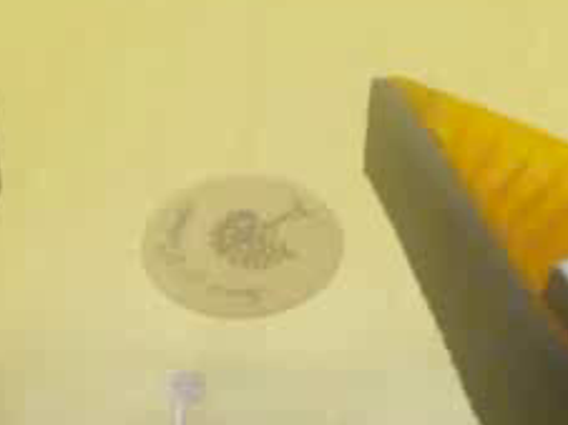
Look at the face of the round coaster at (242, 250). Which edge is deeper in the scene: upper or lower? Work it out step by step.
Normal (right, down, forward): x=0.03, y=-0.47, z=-0.88
Result: the upper edge
